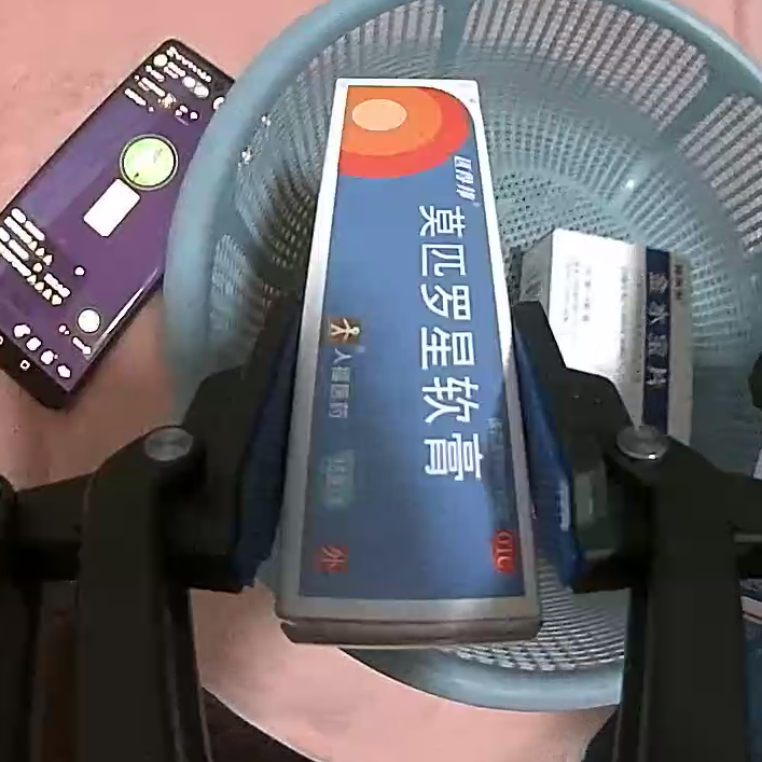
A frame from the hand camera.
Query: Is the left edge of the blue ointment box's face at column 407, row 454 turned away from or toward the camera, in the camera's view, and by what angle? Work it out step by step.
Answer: Normal (right, down, forward): (-0.03, -0.51, -0.86)
Result: 0°
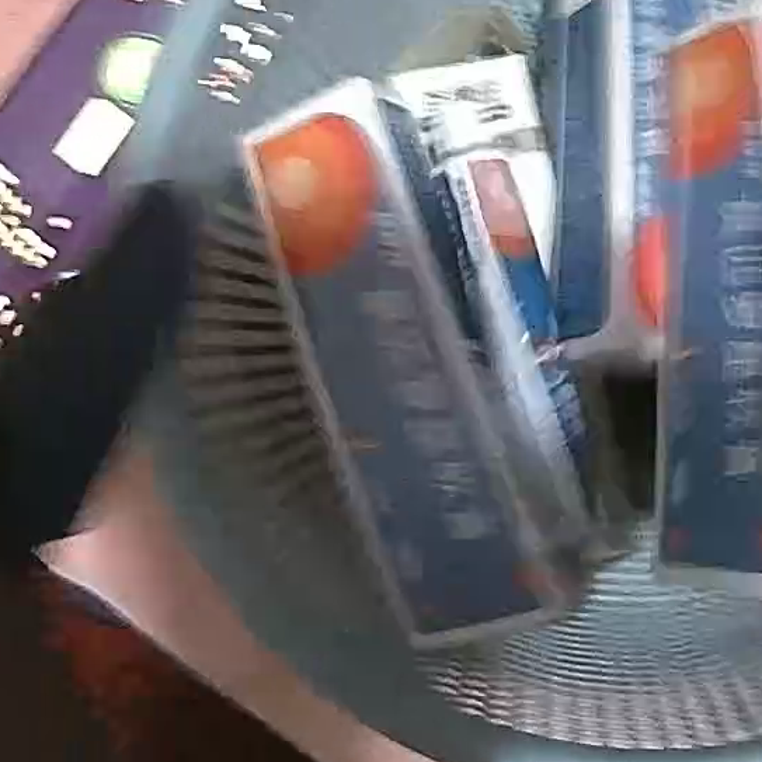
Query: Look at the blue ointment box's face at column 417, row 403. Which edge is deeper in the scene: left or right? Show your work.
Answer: Normal (right, down, forward): (-0.36, 0.04, -0.93)
Result: the left edge
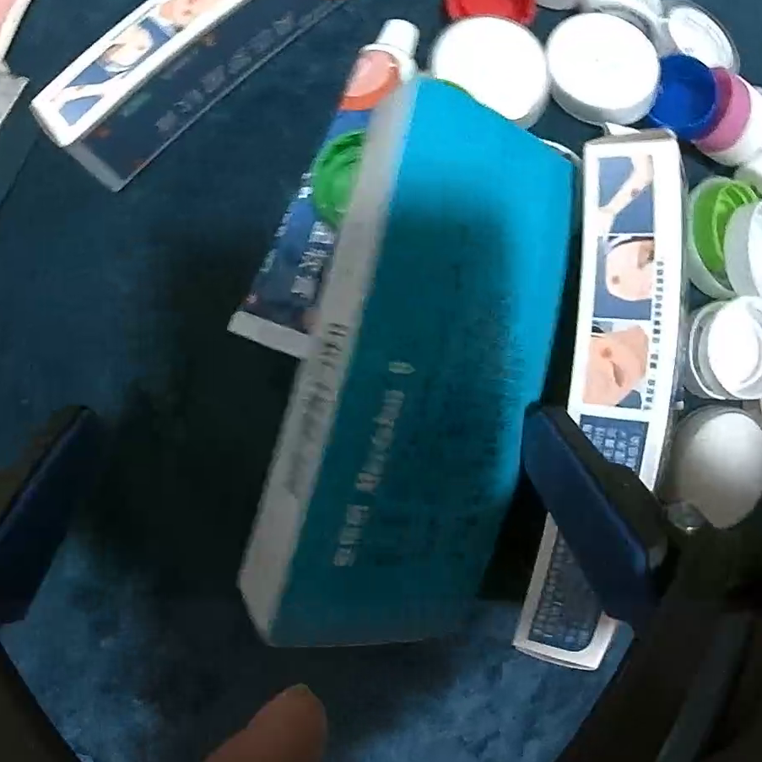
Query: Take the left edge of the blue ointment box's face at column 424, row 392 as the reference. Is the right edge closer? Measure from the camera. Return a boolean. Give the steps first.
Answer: Normal (right, down, forward): (0.47, 0.16, -0.87)
Result: false
